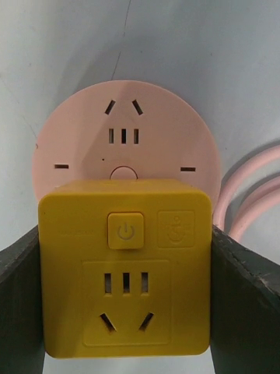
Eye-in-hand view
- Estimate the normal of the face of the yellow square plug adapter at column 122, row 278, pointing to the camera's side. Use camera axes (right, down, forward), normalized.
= [0.06, -0.04, -1.00]
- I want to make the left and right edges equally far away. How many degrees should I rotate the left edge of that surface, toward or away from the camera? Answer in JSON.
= {"turn": "none", "degrees": 0}
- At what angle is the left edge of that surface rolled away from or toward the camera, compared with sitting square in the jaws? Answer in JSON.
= {"direction": "toward", "degrees": 1}
